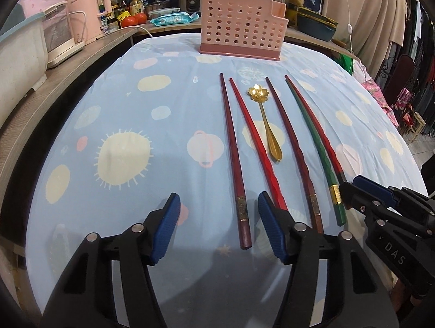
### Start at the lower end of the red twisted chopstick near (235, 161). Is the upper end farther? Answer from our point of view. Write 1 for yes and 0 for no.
1

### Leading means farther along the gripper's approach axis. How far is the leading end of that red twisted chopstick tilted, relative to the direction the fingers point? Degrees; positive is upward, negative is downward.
38

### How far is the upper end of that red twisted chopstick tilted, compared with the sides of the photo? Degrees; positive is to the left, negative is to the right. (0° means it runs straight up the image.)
8

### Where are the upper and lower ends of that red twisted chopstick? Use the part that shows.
(221, 73) and (246, 249)

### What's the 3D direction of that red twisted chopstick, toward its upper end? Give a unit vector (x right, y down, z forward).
x=-0.06, y=-0.84, z=0.54

